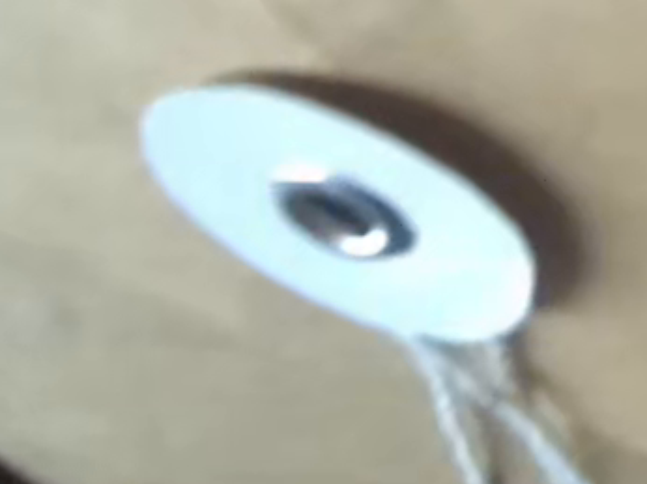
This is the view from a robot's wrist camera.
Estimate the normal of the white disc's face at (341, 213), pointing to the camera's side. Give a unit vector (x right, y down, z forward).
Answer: [-0.42, 0.80, -0.43]
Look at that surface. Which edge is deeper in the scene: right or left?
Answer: The left edge
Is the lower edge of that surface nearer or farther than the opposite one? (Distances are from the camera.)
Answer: Farther
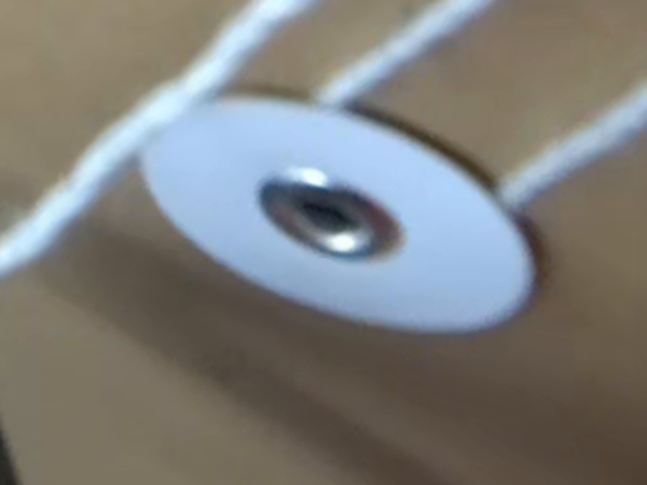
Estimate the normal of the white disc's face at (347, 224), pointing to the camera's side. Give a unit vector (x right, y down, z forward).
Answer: [-0.25, 0.88, -0.41]
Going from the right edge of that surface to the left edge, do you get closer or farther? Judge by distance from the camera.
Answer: Farther
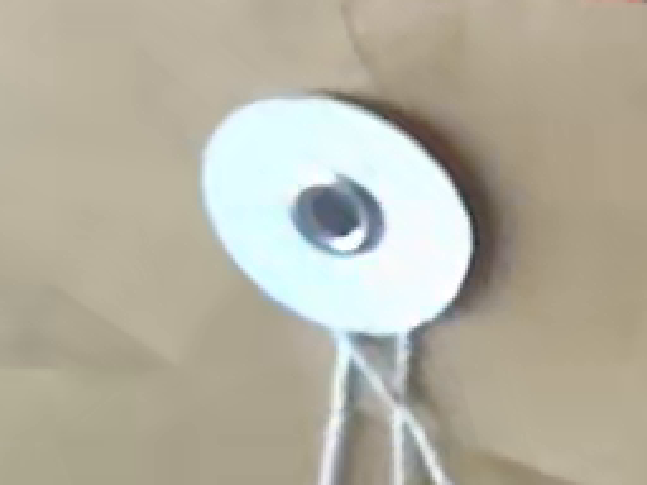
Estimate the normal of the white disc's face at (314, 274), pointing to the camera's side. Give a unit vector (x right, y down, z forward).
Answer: [-0.33, 0.61, -0.72]
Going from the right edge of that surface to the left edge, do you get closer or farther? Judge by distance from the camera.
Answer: Farther
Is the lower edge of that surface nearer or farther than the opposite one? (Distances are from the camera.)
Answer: Farther
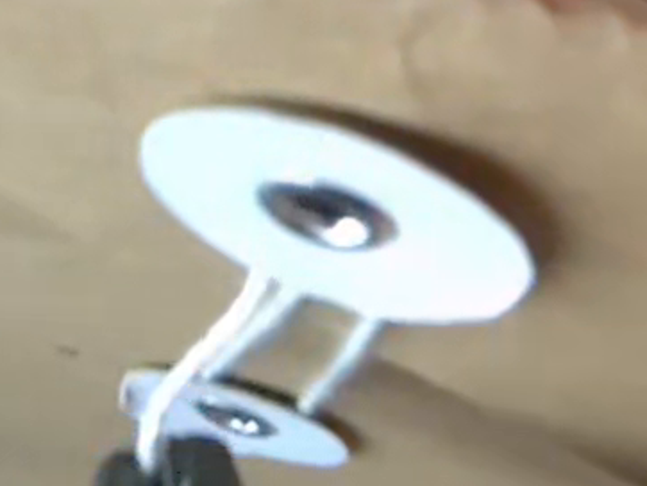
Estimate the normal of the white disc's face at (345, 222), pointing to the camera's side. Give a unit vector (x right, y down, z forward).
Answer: [-0.24, 0.88, -0.41]
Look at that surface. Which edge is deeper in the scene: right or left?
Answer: The left edge
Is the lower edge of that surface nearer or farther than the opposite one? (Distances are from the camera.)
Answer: Farther
